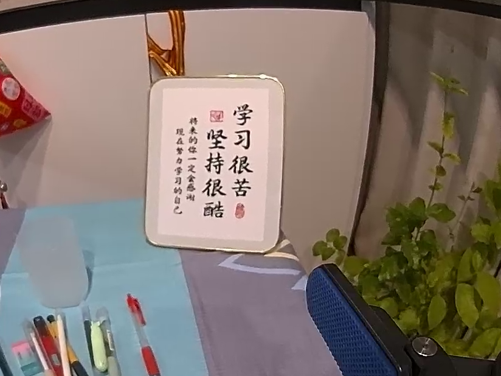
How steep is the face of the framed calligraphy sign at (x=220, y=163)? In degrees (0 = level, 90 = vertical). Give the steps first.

Normal (right, down, forward): [-0.01, 0.06, -1.00]
Up: [0.03, -0.88, -0.47]
Result: 65°.

